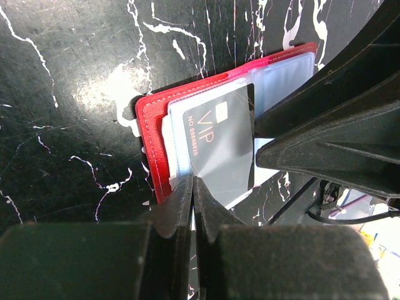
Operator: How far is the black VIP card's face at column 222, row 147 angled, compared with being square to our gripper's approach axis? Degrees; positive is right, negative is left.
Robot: 40
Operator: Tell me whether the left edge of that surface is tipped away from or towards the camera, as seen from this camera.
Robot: towards
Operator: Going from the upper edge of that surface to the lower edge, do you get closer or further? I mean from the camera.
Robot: further
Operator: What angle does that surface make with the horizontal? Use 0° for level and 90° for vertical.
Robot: 3°
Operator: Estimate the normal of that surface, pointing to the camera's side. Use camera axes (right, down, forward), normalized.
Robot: [0.62, 0.33, -0.72]
